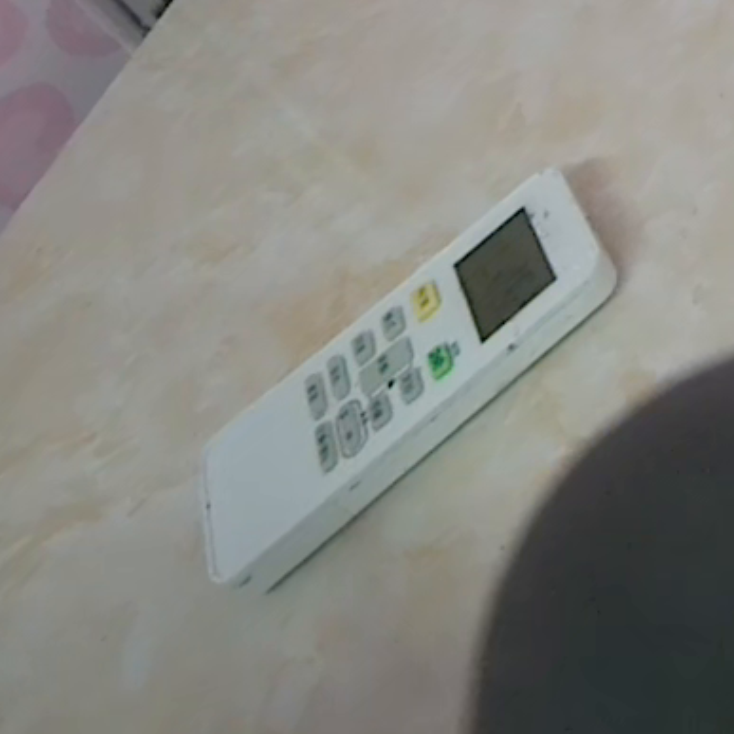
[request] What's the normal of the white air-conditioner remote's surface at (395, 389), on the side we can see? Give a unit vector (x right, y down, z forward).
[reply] (-0.60, -0.51, -0.62)
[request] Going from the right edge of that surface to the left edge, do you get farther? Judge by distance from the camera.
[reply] Yes
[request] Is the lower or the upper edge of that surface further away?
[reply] The upper edge
